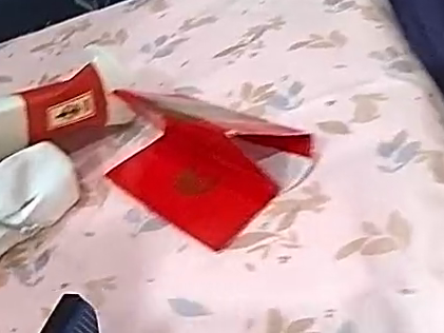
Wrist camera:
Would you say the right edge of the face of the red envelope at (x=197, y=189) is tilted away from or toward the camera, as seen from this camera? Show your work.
Normal (right, down, forward): x=-0.26, y=-0.70, z=-0.66
Result: toward the camera
